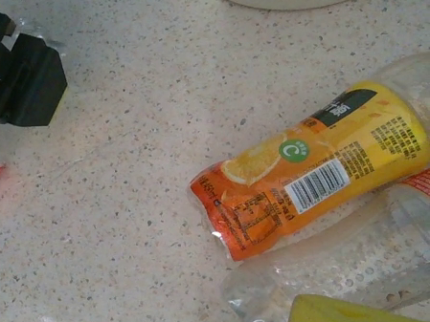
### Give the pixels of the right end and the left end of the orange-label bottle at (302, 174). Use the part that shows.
(411, 109) and (211, 227)

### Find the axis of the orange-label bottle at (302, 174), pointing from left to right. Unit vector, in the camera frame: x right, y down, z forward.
x=0.84, y=-0.53, z=0.09

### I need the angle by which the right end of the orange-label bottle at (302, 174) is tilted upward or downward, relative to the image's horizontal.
Upward by 31 degrees

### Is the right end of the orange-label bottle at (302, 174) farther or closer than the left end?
Farther

